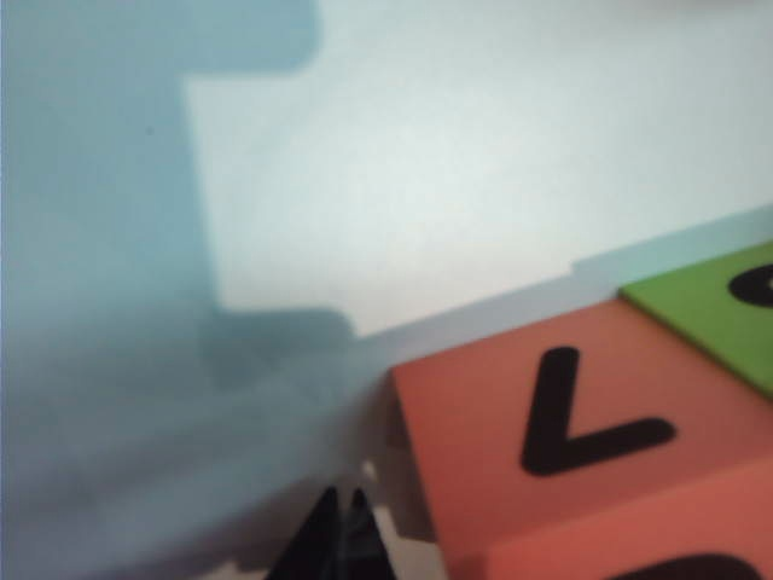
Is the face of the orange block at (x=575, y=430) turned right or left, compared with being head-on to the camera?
Left
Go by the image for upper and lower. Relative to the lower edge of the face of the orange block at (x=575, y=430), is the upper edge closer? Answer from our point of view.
No
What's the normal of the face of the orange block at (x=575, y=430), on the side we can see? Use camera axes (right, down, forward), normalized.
(-0.28, -0.90, -0.33)
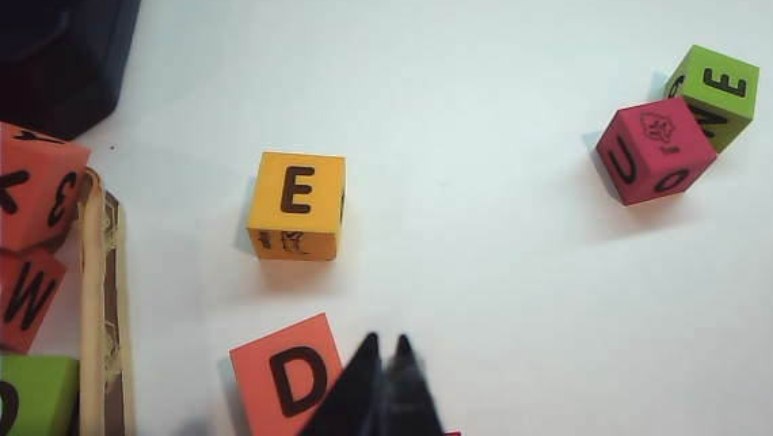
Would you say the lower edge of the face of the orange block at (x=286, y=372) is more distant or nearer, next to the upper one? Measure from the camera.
Nearer
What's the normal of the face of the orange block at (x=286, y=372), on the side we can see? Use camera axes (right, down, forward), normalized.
(0.03, -0.40, -0.92)
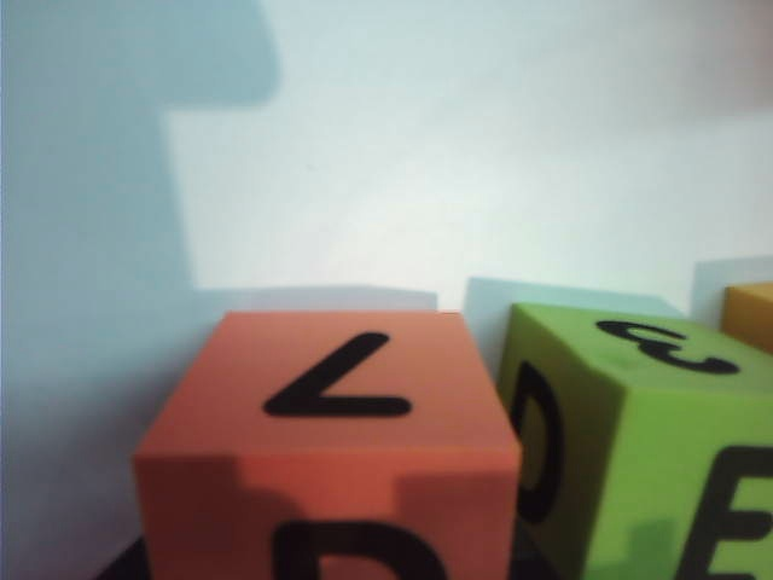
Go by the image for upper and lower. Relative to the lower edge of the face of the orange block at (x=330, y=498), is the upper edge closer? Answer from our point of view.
Yes
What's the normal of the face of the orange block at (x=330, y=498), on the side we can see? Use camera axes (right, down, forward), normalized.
(0.06, 0.31, -0.95)
